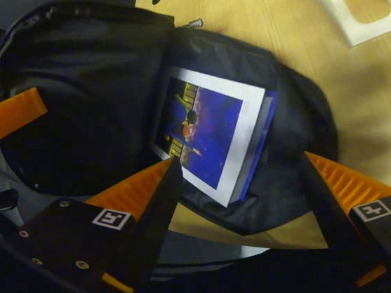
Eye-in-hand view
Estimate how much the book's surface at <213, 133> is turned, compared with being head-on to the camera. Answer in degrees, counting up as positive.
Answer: -8
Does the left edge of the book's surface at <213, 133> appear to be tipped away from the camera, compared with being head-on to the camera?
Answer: yes
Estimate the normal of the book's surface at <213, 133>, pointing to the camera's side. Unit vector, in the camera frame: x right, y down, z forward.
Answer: [-0.74, 0.14, -0.66]
